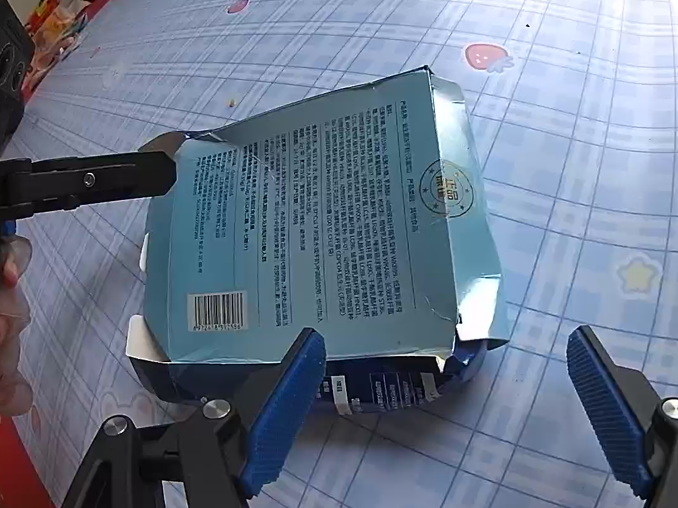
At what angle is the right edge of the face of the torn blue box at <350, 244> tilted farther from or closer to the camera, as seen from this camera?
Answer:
25° closer
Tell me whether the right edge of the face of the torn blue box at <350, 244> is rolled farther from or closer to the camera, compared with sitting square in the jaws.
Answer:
Closer
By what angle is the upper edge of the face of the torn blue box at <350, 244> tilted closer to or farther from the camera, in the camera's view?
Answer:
16° farther
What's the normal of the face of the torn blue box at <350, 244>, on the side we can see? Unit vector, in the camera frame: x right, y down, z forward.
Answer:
x=-0.43, y=-0.23, z=-0.87
